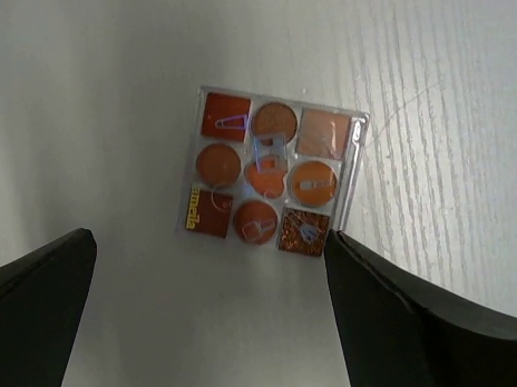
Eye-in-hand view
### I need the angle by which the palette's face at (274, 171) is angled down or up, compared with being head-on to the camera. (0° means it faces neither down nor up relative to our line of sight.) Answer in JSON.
{"direction": "down", "degrees": 5}

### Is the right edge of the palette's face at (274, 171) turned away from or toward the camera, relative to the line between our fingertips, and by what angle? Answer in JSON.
{"direction": "toward", "degrees": 9}

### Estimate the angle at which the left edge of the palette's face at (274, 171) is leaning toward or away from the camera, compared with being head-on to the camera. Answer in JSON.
{"direction": "away", "degrees": 3}

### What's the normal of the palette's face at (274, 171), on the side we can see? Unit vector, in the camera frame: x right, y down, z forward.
[-0.10, 0.13, -0.99]

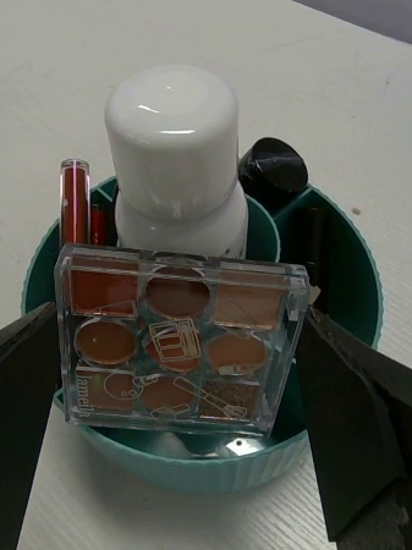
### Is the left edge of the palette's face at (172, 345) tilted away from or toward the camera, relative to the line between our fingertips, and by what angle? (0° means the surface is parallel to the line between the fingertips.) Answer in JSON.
{"direction": "toward", "degrees": 1}

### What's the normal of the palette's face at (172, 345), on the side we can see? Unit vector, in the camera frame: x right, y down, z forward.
[0.02, 0.48, -0.88]

